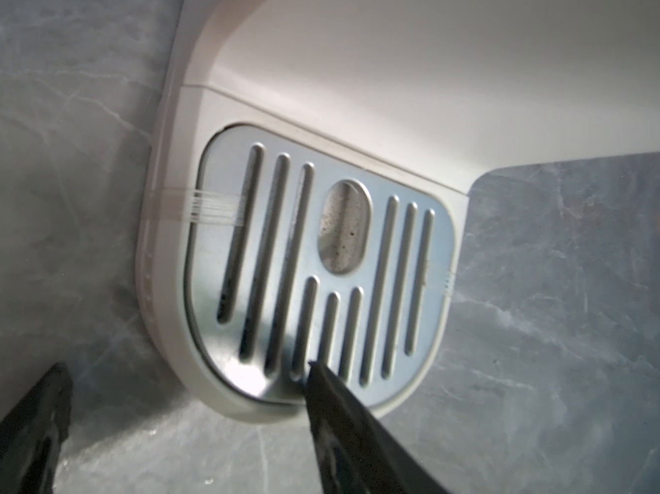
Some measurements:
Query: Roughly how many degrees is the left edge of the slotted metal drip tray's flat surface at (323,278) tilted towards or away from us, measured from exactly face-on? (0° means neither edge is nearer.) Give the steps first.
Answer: Normal (right, down, forward): [0.67, 0.10, -0.73]
Result: 42 deg towards.
